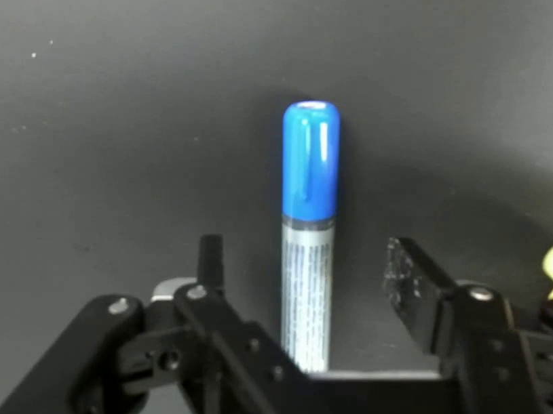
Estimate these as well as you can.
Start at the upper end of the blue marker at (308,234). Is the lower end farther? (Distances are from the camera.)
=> yes
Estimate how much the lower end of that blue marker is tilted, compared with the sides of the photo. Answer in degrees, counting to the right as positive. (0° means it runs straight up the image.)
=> -1
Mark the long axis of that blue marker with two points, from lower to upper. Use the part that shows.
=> (305,371) and (311,101)
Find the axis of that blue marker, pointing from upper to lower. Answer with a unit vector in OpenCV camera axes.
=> x=0.01, y=0.91, z=0.42
